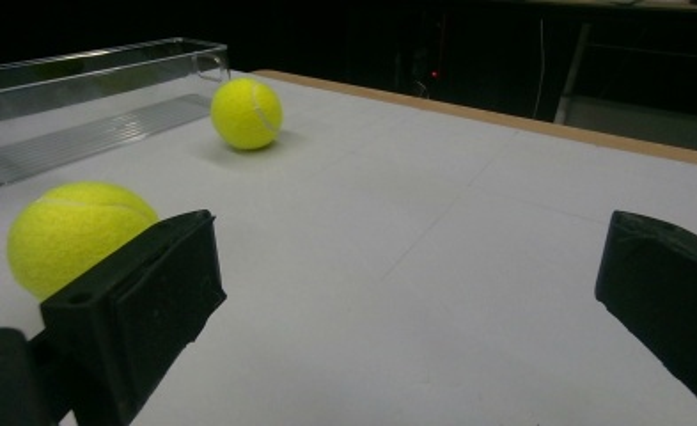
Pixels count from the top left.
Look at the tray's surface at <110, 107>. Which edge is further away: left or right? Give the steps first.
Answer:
Normal (right, down, forward): (0.80, 0.39, -0.47)
Result: The right edge.
